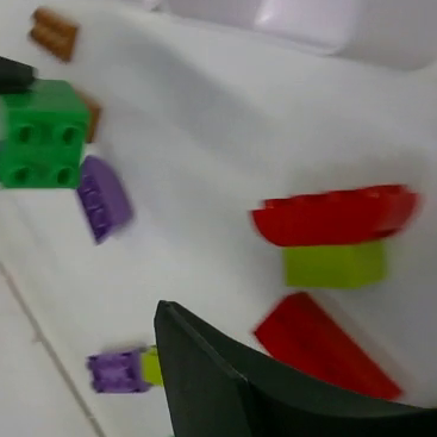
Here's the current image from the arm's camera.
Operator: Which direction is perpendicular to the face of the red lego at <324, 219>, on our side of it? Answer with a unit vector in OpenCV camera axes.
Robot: x=-0.64, y=0.05, z=-0.77
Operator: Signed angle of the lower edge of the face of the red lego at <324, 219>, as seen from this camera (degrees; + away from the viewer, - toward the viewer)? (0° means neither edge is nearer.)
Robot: 3
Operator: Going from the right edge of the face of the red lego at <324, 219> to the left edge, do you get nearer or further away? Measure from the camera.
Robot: further away
